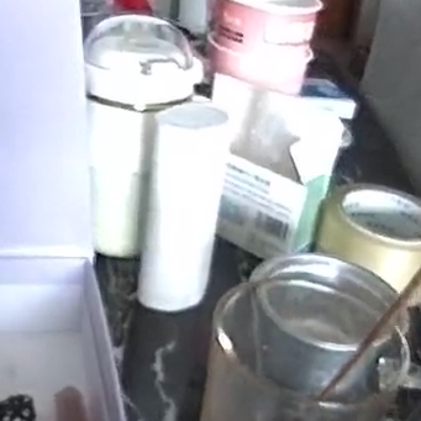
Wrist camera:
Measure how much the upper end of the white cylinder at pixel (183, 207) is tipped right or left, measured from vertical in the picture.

7 deg right.

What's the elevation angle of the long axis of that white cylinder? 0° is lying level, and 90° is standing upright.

89 deg.

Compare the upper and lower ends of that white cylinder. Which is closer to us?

The upper end.

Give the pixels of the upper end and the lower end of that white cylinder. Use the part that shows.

(194, 101) and (170, 312)

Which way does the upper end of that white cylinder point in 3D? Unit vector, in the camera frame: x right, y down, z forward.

[0.12, -0.87, -0.47]

